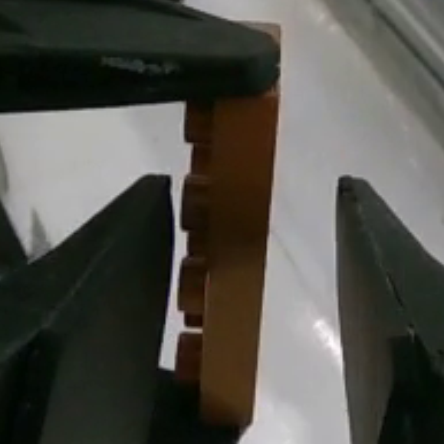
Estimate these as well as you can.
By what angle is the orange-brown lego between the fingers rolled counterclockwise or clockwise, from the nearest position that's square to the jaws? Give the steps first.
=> Ends: upper (232,88); lower (217,426)
Axis, lower to upper (right, down, forward): [0.03, -0.85, -0.52]
Fingers: [0.05, -0.86, 0.52]
Result: clockwise by 4°
